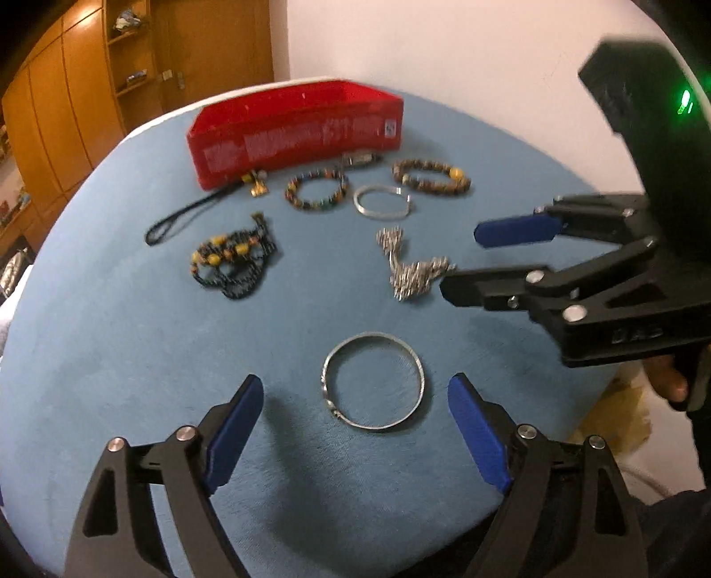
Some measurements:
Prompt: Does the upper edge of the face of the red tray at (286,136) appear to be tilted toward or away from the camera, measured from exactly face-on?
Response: toward the camera

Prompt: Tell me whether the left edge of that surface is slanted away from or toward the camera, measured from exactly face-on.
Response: toward the camera

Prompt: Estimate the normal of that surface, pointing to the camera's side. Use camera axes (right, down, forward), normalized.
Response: (0.38, 0.70, -0.61)

